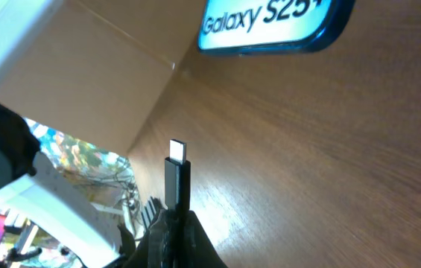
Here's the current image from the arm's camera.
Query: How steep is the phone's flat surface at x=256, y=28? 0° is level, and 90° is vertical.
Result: 15°
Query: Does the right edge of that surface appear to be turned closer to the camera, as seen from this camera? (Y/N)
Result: Y
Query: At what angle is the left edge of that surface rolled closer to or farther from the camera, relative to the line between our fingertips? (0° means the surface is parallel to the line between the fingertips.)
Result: 59° farther
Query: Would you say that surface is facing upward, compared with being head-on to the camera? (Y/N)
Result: Y
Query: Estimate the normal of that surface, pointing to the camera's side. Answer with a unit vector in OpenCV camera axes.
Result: [-0.80, -0.14, -0.59]
